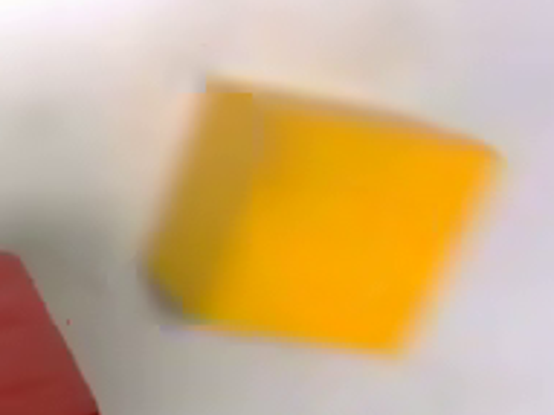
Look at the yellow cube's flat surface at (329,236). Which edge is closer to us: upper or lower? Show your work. Normal (right, down, forward): x=0.36, y=0.27, z=-0.89
Result: The upper edge.
